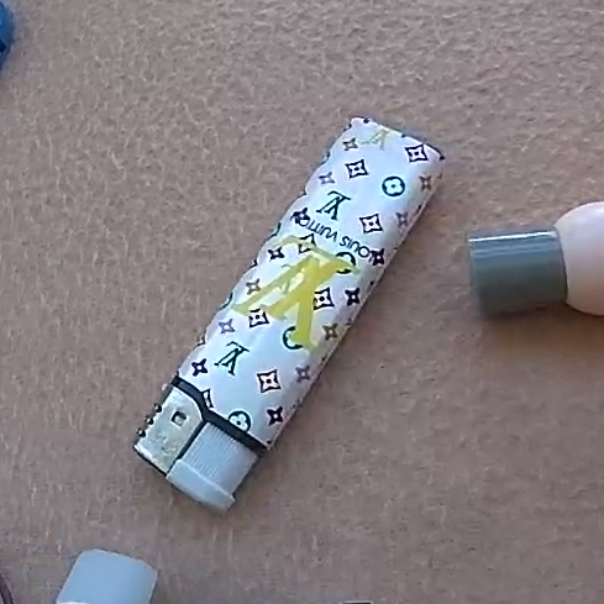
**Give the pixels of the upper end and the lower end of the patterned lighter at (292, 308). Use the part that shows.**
(407, 129) and (176, 487)

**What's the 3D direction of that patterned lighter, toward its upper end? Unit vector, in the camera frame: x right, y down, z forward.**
x=0.53, y=-0.82, z=0.21

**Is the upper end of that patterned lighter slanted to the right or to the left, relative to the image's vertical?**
right

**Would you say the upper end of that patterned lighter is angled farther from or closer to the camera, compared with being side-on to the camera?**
farther

